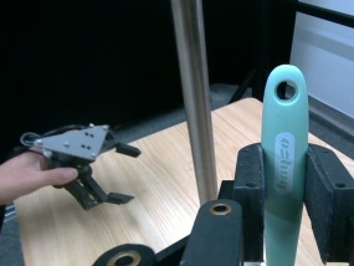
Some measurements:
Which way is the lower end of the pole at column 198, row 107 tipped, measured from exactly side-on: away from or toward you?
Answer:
away from me
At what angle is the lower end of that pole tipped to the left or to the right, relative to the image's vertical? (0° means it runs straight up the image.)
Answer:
to the right by 6°
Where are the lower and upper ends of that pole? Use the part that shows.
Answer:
column 209, row 203 and column 186, row 0
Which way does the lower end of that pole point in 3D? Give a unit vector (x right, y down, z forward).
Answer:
[0.14, 0.77, 0.63]
